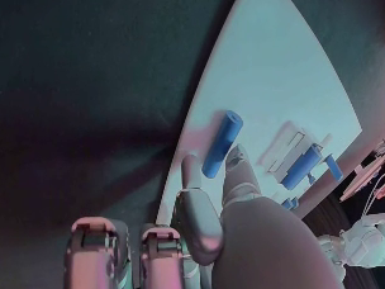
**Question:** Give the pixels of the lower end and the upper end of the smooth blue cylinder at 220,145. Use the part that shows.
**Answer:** 206,176 and 236,114

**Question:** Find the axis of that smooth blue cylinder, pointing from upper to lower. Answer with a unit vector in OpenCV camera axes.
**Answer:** (-0.35, 0.75, 0.56)

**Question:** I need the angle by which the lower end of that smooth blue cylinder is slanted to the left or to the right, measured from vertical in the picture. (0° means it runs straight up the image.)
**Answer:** 26° left

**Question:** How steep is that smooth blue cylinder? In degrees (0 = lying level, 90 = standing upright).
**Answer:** 0°

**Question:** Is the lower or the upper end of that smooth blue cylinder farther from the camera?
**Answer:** Lower

